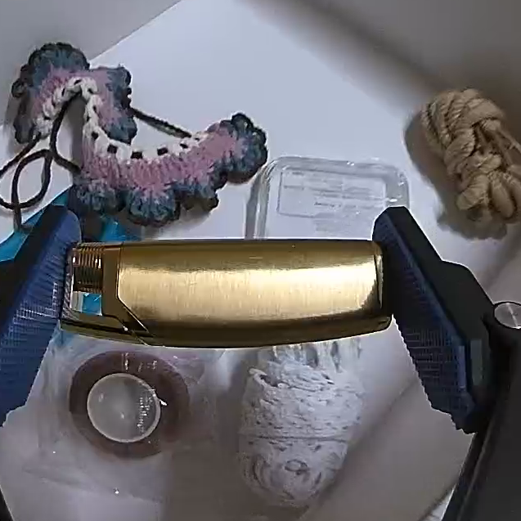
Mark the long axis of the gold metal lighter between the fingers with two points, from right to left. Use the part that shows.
(391,289) and (60,289)

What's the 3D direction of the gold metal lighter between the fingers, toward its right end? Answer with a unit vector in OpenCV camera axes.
x=1.00, y=-0.01, z=0.08

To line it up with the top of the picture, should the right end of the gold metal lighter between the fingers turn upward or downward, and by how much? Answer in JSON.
{"turn": "none", "degrees": 0}

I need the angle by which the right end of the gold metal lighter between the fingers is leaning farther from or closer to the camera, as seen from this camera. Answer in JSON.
{"direction": "farther", "degrees": 1}

